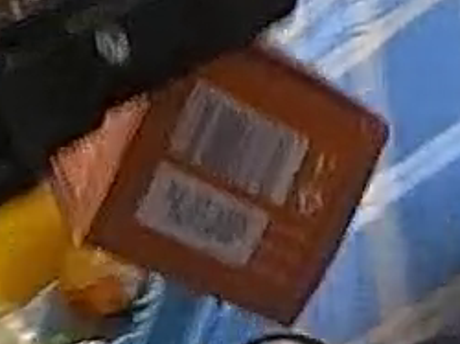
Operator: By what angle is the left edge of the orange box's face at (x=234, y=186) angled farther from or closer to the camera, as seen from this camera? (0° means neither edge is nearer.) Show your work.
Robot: Normal (right, down, forward): (0.18, 0.37, -0.91)
Result: Closer to the camera by 12°
